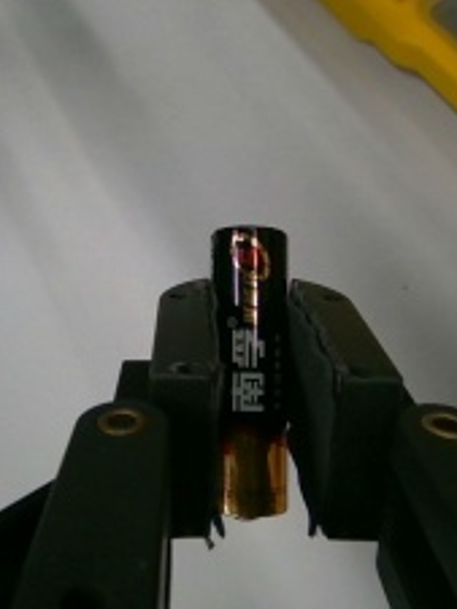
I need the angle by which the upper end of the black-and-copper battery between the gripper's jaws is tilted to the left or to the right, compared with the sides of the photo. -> To the left by 2 degrees
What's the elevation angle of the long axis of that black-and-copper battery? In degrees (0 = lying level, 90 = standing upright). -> 7 degrees
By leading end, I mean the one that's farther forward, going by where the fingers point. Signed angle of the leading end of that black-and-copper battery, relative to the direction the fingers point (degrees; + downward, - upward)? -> -60
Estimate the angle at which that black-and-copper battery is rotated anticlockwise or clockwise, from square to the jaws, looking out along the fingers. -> Anticlockwise by 1 degree
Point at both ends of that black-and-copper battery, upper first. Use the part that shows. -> (x=250, y=227) and (x=258, y=518)
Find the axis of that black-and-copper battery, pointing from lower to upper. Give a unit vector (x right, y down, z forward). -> x=-0.02, y=-0.98, z=0.19
